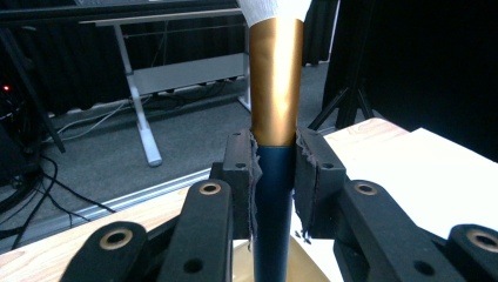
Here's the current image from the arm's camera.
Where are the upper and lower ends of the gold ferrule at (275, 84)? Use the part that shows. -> (275, 18) and (274, 145)
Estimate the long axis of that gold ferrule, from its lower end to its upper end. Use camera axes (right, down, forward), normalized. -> (-0.02, -0.97, -0.26)
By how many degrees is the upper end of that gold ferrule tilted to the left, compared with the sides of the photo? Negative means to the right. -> -1
